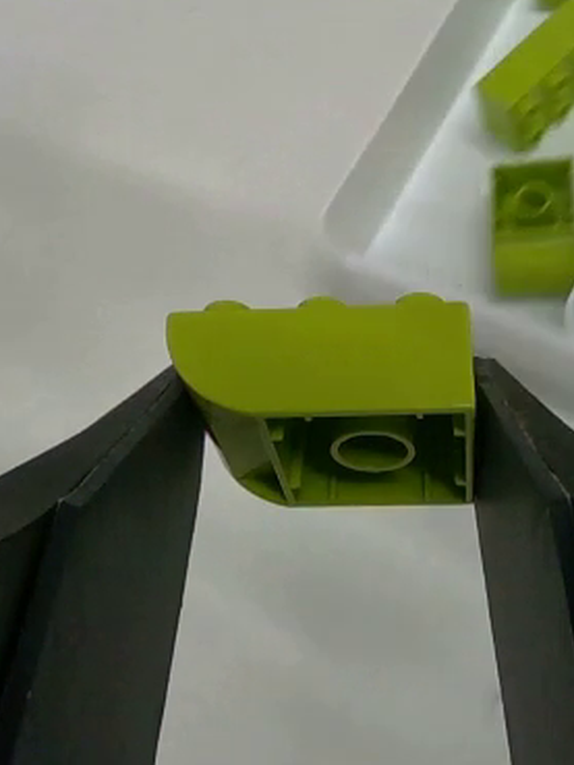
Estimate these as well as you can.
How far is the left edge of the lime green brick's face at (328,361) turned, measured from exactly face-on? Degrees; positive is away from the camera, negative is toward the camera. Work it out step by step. Normal (right, down, forward): [-0.17, -0.28, -0.94]
Result: 7
